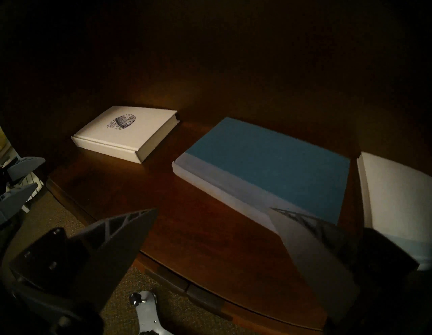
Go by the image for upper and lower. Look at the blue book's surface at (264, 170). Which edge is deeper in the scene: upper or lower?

The upper edge

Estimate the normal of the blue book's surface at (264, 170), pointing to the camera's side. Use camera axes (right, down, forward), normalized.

x=-0.09, y=-0.68, z=-0.73

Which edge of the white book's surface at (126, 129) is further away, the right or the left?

The left edge

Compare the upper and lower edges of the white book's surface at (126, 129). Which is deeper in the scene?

The upper edge

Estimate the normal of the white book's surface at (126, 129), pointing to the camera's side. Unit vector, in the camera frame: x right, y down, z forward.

x=-0.07, y=-0.68, z=-0.73

